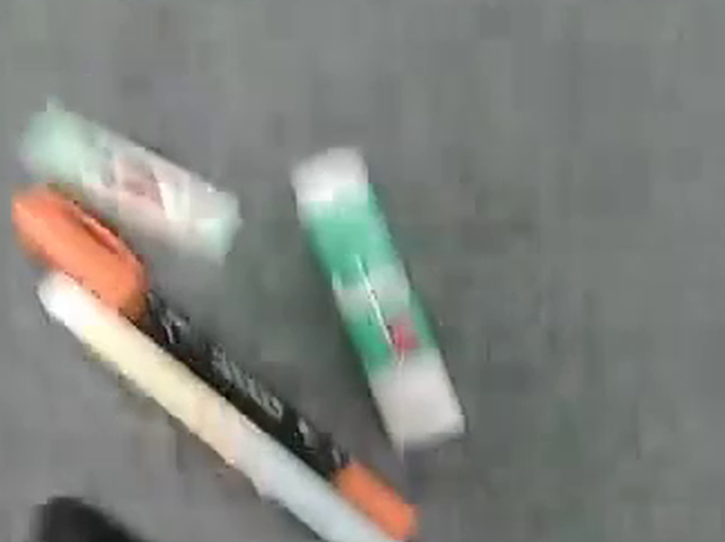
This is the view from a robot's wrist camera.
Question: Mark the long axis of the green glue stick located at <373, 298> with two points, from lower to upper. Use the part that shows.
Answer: <436, 442> and <312, 157>

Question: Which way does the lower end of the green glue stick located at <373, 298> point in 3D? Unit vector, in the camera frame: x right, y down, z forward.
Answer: x=0.39, y=0.92, z=-0.09

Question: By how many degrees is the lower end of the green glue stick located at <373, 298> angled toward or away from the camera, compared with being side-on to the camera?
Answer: 4 degrees toward the camera

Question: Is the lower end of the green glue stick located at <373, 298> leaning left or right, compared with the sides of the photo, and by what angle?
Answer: 24 degrees right

